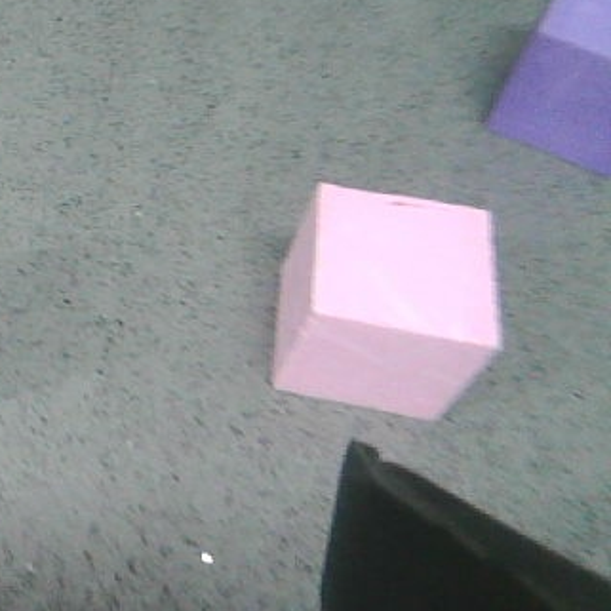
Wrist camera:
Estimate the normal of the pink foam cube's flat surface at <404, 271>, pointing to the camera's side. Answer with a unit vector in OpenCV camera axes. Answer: [0.24, -0.53, -0.81]
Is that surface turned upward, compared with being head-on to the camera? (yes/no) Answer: Yes.
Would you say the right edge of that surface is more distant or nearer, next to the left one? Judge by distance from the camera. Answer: More distant.
